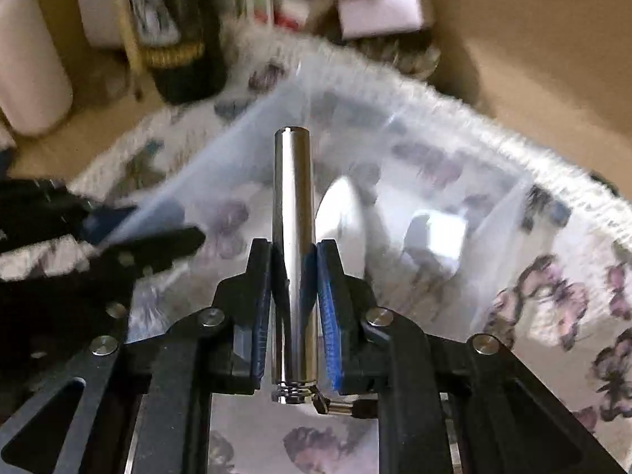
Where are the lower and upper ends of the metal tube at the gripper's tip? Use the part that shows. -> (295, 403) and (293, 127)
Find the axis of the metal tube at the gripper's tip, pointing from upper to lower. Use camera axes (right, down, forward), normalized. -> x=0.03, y=0.98, z=-0.21
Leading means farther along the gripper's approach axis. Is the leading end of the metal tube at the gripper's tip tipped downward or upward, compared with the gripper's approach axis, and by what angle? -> upward by 52 deg
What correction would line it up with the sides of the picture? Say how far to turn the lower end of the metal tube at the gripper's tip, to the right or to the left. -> 0 deg
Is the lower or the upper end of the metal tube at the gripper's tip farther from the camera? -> the upper end
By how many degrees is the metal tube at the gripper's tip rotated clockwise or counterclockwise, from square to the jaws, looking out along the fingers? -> 0 deg
